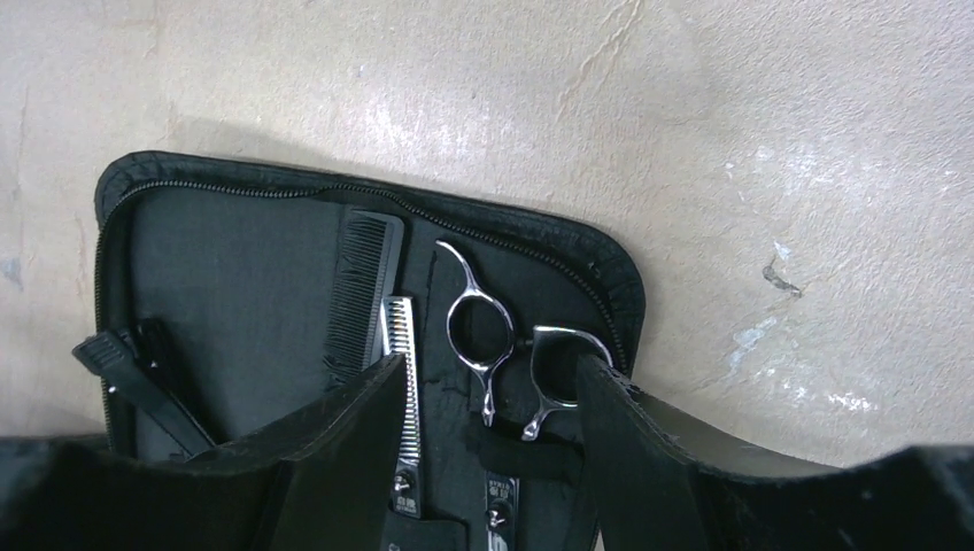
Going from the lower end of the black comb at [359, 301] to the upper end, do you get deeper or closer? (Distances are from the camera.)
Closer.
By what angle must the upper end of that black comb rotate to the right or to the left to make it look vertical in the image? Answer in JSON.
{"turn": "left", "degrees": 14}
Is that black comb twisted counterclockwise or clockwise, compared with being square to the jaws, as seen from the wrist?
CW.
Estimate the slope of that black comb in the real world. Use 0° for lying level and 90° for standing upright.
2°.
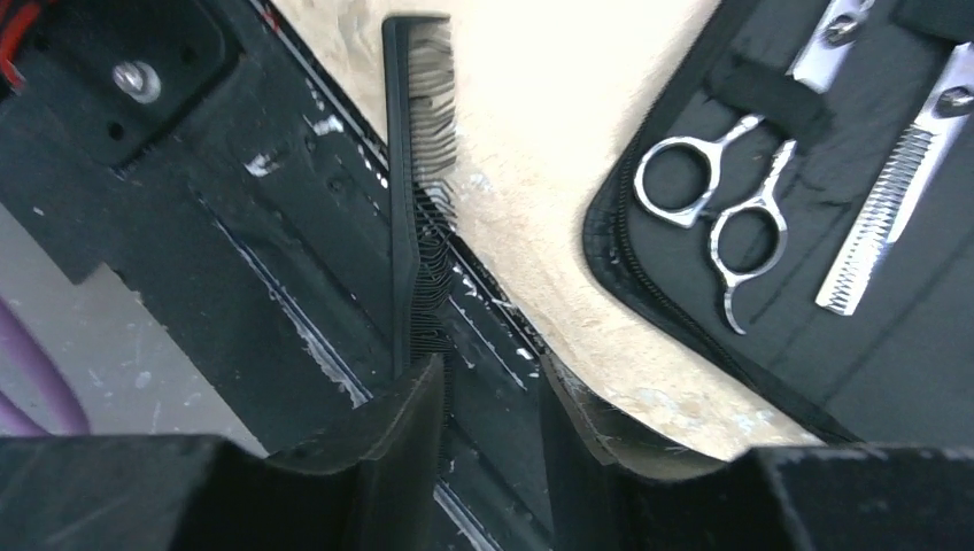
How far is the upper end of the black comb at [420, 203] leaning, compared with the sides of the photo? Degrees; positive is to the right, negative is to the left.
1
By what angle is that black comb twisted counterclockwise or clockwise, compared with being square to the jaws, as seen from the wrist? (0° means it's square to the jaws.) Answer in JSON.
{"direction": "CW", "degrees": 2}
